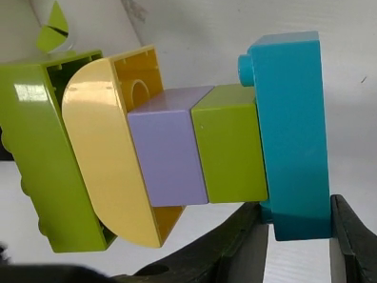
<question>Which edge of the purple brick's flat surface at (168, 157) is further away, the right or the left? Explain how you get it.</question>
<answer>Normal (right, down, forward): [-0.30, 0.35, -0.89]
Result: Left.</answer>
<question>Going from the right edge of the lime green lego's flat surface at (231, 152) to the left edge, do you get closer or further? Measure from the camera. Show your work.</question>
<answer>Normal (right, down, forward): [-0.29, 0.35, -0.89]
Result: Further.</answer>
